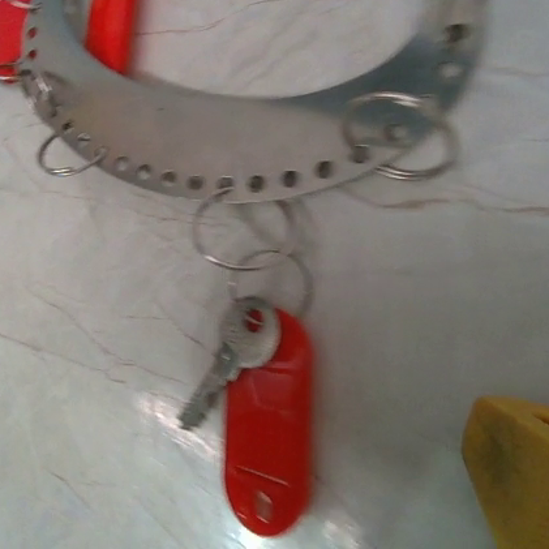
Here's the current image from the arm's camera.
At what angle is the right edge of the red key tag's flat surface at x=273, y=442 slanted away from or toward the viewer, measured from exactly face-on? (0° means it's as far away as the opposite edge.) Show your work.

Normal (right, down, forward): x=-0.42, y=-0.05, z=-0.91
Result: 26 degrees toward

